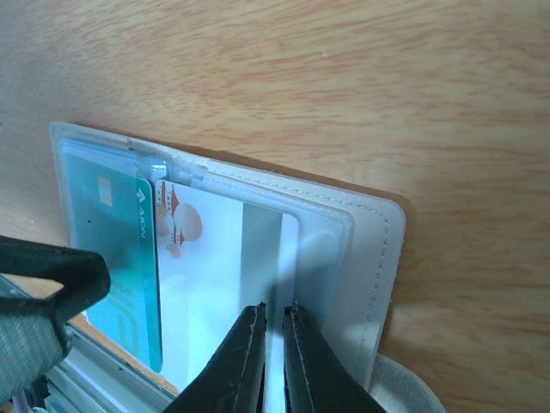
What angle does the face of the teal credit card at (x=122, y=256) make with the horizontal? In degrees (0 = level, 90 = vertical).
4 degrees

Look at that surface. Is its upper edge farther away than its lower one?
No

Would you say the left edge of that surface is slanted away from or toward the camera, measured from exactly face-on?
Away from the camera

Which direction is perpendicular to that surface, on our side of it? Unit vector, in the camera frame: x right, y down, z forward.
x=-0.56, y=0.19, z=-0.81

